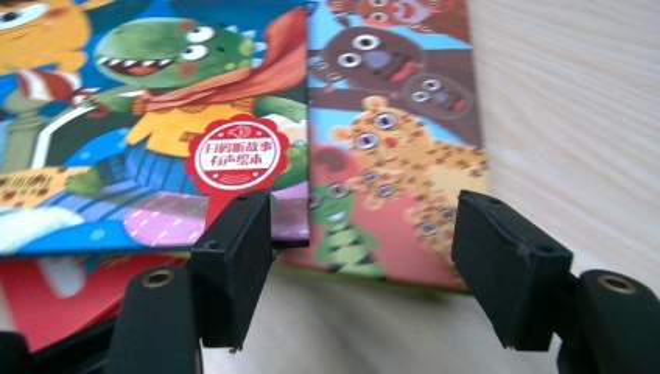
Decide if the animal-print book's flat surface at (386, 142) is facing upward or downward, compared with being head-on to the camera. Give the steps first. Normal (right, down, forward): [0.00, -0.52, -0.86]
Result: upward
